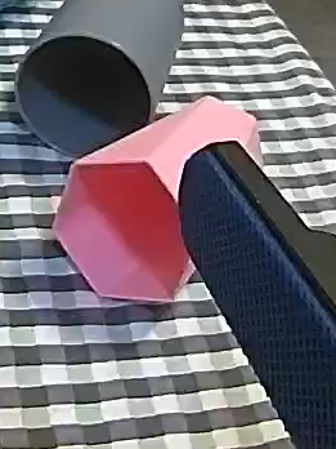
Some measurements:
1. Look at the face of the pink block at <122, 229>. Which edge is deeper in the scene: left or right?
the left edge
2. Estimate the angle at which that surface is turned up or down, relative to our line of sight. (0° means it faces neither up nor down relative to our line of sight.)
down by 29 deg
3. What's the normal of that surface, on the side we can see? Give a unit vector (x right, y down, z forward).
(-0.40, 0.44, -0.80)
